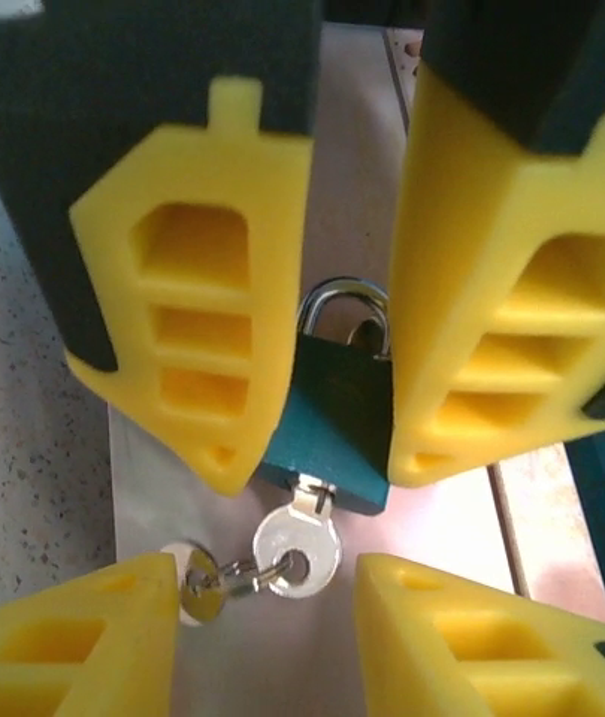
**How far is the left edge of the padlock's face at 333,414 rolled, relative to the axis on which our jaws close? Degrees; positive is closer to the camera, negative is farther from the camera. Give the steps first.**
Normal (right, down, forward): [0.20, -0.48, -0.85]
Line between the fingertips: [1.00, -0.01, 0.07]
Result: 9

